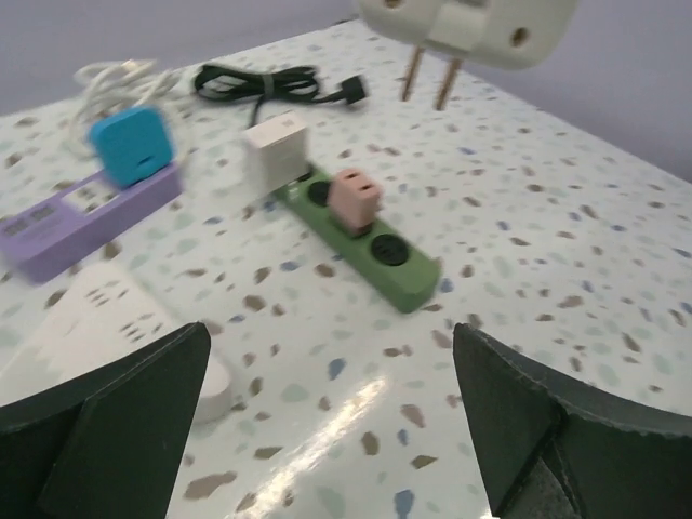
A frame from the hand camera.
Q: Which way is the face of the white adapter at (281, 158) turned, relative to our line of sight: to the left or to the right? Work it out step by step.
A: Normal (right, down, forward): (0.67, 0.61, -0.42)
Result: Right.
